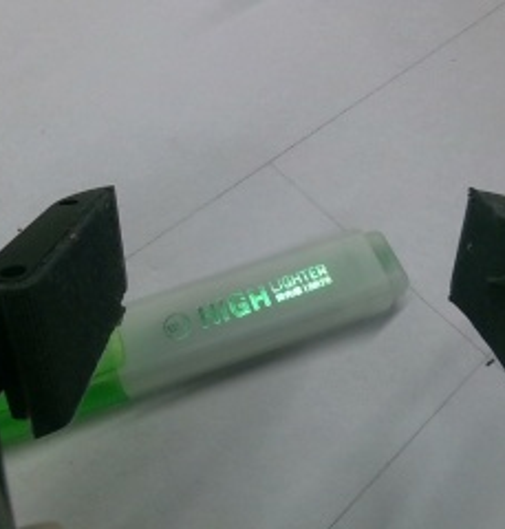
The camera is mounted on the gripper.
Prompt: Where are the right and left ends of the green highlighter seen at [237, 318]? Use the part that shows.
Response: [399, 259] and [66, 381]

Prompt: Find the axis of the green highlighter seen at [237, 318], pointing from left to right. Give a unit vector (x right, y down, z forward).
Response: [0.93, -0.33, 0.16]

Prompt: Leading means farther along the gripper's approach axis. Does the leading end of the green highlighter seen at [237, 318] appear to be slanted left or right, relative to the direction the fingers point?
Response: right

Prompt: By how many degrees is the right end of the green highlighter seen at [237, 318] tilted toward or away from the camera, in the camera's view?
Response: 6 degrees away

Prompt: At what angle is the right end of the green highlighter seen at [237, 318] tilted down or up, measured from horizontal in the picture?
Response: 20 degrees up

